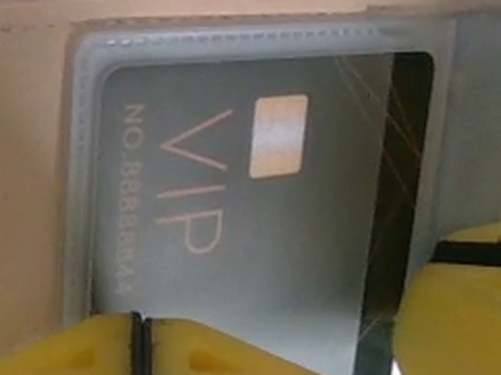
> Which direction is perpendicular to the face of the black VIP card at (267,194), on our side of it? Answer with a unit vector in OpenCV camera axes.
(0.56, 0.33, -0.76)
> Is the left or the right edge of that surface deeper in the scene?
Right
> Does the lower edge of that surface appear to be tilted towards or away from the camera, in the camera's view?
Away
